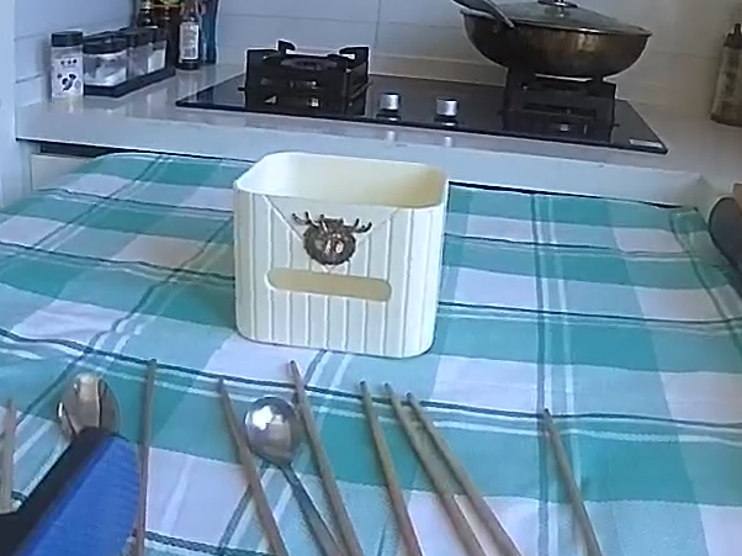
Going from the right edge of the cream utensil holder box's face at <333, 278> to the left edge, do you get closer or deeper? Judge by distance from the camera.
deeper

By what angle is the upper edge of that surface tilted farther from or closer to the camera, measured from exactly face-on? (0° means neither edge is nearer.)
24° closer to the camera

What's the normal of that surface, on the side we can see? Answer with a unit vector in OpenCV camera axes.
[-0.15, 0.41, -0.90]

